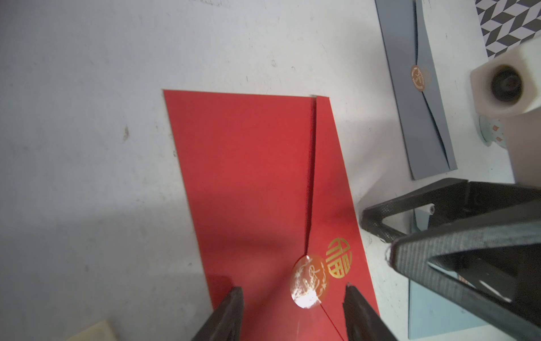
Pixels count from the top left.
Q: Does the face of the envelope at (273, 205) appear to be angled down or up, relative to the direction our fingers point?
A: Up
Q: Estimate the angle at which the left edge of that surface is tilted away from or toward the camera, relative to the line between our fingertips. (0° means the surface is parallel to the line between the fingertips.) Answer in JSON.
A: {"direction": "toward", "degrees": 29}
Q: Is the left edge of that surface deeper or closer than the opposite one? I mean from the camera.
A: Closer
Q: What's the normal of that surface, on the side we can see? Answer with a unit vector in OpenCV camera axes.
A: [0.43, -0.19, -0.88]
